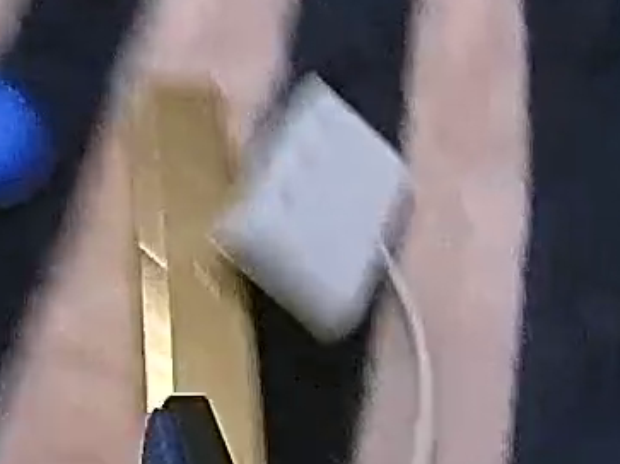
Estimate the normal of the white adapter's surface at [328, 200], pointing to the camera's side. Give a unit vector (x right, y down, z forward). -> (0.50, -0.53, -0.68)
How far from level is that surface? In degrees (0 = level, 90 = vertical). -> 18°
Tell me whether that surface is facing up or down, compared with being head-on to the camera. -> up
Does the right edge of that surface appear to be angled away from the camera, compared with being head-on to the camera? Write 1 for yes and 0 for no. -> 1
